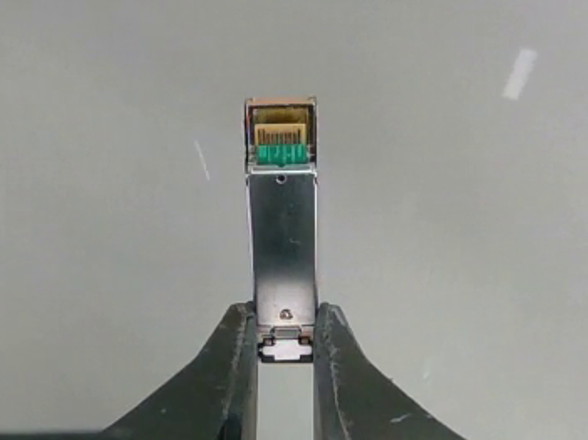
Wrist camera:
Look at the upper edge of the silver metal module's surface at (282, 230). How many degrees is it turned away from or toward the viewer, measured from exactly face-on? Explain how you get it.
Normal (right, down, forward): [0.08, 0.38, -0.92]
Result: 24 degrees toward
